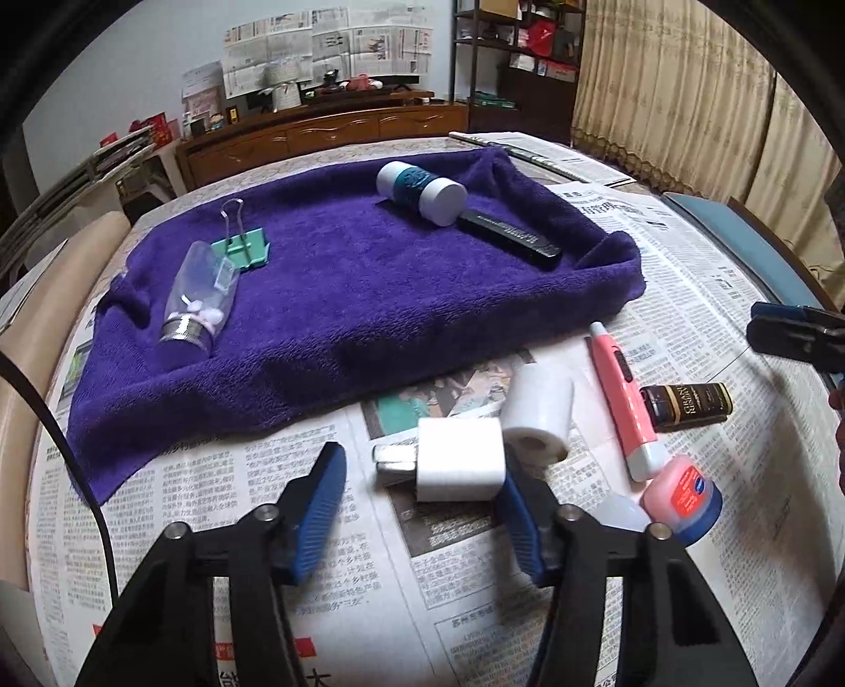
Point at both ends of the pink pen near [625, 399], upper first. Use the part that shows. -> [591, 323] and [652, 478]
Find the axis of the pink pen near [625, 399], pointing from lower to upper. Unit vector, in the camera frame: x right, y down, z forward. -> x=-0.03, y=-0.73, z=0.68
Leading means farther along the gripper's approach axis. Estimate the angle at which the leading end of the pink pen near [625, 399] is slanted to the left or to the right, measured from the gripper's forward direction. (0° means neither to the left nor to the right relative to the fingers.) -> to the left by 1°
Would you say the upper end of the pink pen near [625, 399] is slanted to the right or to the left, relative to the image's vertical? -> to the left
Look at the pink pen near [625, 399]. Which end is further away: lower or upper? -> the upper end
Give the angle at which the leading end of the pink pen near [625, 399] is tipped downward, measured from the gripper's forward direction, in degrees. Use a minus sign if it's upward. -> -36
